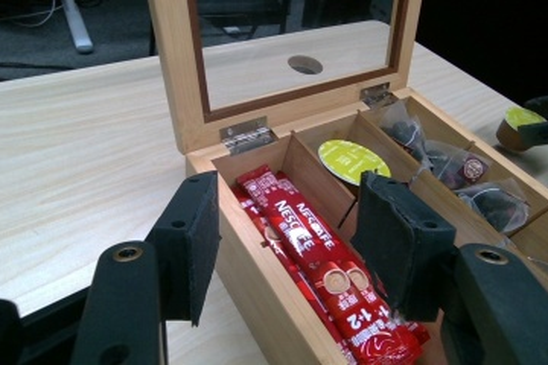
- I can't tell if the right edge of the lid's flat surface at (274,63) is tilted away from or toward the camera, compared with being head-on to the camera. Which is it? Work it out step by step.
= Normal (right, down, forward): (0.60, 0.29, -0.74)
Result: Away
